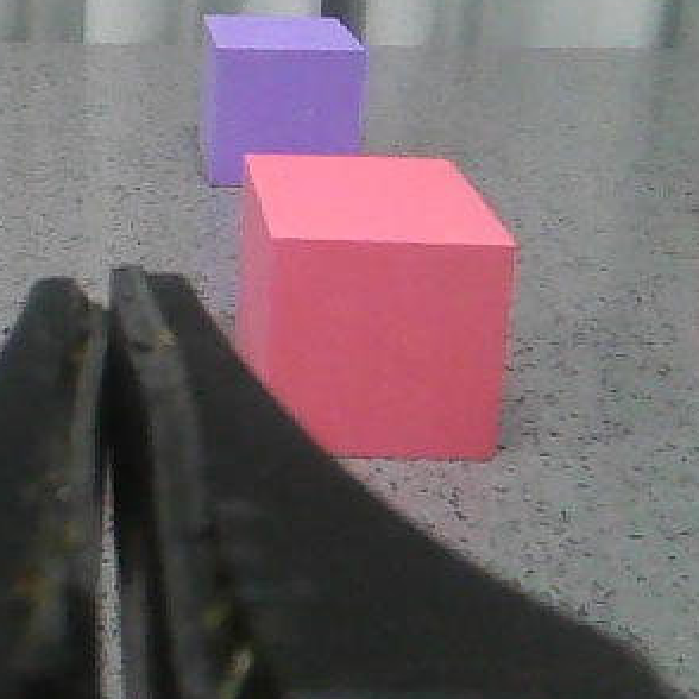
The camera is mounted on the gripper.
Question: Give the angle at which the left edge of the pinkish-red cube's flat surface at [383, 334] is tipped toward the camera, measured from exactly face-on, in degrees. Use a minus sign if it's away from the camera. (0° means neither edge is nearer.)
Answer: 12

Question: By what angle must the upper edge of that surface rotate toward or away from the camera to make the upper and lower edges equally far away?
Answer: Turn it 30° away from the camera.

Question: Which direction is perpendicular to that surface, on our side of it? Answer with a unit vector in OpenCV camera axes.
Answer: [0.15, 0.50, -0.85]

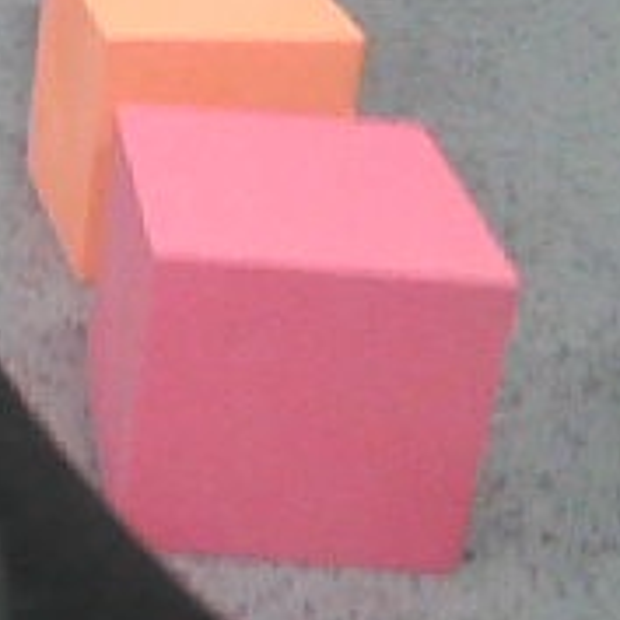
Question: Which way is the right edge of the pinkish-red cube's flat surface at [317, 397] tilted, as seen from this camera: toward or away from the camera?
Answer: Away from the camera.

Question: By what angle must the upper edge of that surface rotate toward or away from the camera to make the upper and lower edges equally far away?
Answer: Turn it 36° away from the camera.

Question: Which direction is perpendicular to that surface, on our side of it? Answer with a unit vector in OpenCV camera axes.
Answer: [0.17, 0.54, -0.83]

